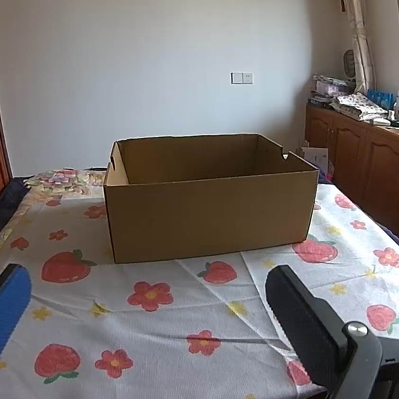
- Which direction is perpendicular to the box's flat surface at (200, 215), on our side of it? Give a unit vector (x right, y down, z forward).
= (0.21, 0.46, -0.86)
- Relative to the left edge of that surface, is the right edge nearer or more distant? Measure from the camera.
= more distant
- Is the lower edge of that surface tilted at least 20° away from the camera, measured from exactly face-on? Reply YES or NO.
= YES
